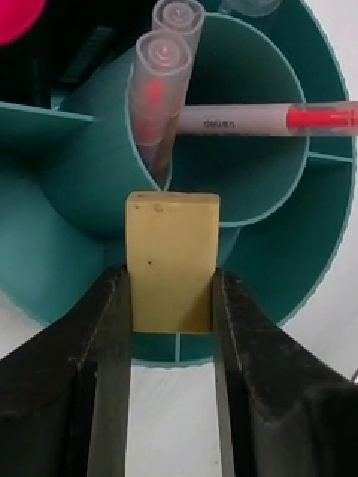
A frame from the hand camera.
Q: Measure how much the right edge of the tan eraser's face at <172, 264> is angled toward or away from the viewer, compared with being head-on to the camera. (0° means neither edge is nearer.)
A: 2° toward the viewer
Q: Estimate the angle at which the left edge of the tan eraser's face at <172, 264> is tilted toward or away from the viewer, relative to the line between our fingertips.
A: 1° toward the viewer
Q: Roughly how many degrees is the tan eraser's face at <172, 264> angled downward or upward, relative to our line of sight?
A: 20° downward
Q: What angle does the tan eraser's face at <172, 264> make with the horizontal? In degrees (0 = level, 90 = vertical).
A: 34°
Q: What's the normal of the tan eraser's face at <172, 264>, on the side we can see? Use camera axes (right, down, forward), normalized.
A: (-0.02, 0.30, -0.95)
